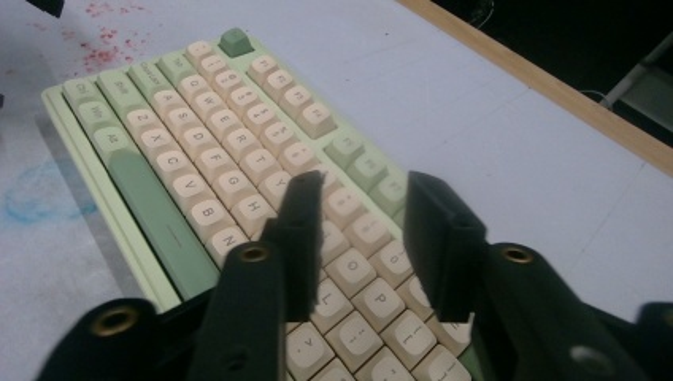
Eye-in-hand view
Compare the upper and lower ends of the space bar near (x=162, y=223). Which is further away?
the upper end
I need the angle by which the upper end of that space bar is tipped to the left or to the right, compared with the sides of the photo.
31 deg to the left
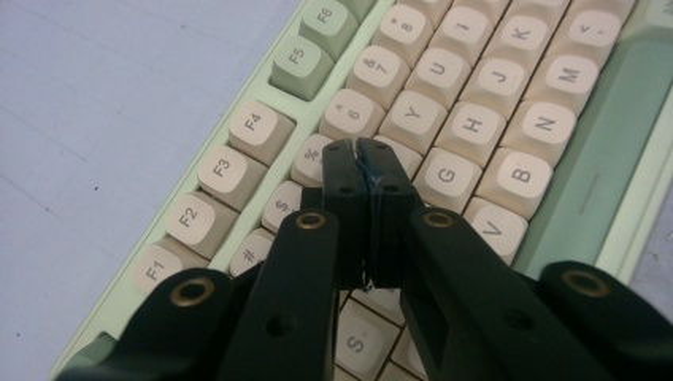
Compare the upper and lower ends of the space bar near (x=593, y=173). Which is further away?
the upper end
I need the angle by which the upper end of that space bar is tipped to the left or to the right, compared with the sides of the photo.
25 deg to the right
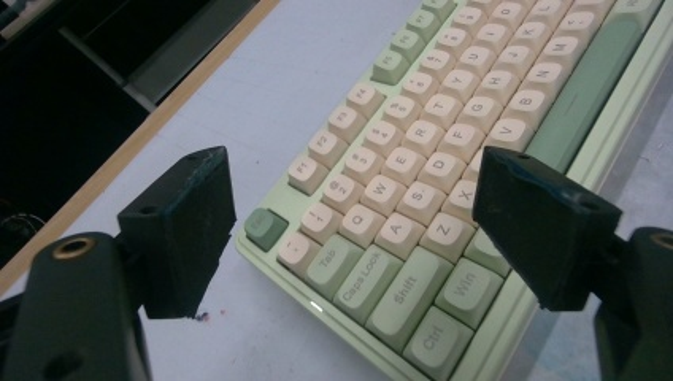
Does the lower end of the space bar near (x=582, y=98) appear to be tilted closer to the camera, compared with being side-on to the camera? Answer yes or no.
yes
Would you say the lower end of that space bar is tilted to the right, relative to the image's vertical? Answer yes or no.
no
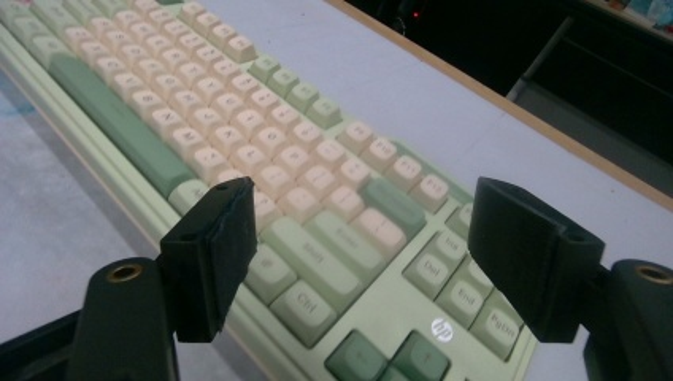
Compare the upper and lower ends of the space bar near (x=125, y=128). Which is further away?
the upper end
